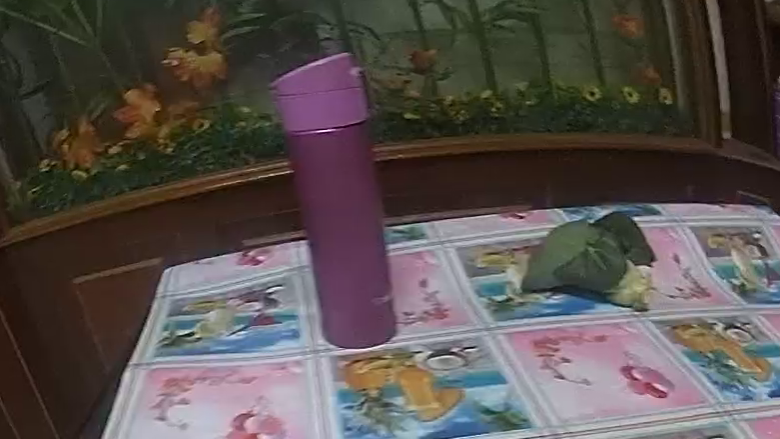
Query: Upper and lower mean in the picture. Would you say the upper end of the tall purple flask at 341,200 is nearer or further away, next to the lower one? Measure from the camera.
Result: Nearer.
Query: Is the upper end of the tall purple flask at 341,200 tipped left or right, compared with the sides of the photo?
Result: Left.
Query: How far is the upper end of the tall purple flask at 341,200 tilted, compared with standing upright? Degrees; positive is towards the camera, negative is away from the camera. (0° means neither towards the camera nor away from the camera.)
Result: 1
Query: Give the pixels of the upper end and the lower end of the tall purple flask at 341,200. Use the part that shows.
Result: 312,56 and 360,347
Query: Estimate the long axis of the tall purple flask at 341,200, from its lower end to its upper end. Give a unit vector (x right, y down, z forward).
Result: x=-0.08, y=-0.95, z=-0.29
